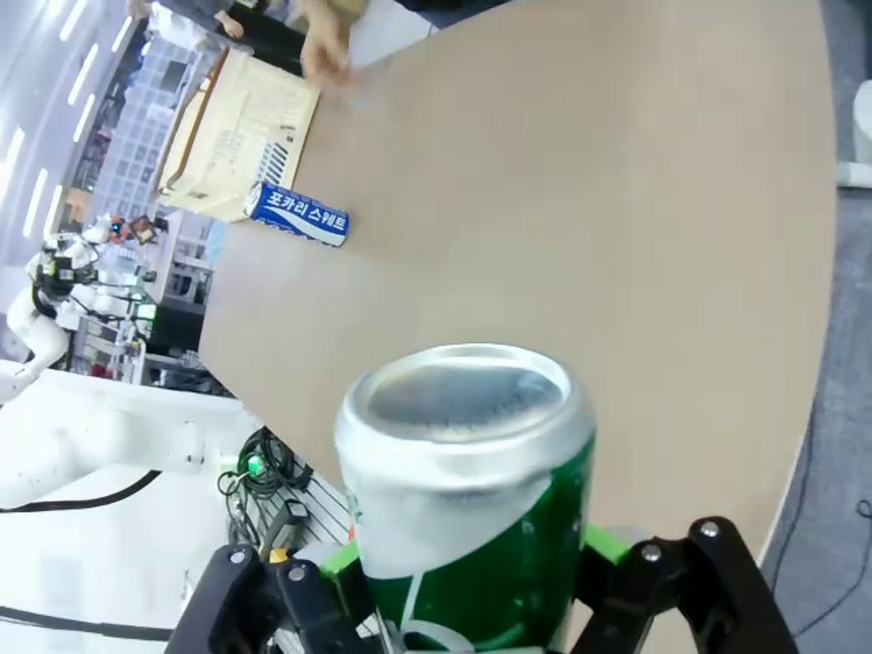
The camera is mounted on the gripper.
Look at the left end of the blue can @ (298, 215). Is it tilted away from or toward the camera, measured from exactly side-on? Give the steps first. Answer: Ends: left (248, 197); right (347, 233)
Axis, right to left (right, down, forward): [-0.75, -0.22, -0.62]
Result: Toward
